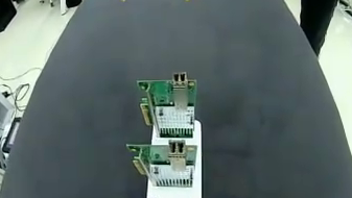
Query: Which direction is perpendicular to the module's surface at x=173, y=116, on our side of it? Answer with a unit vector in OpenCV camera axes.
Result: x=-0.10, y=0.82, z=-0.57
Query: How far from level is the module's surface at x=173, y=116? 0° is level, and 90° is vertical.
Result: 90°
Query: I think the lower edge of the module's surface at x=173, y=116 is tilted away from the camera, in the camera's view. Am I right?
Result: Yes
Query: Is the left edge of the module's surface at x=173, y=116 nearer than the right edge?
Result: No
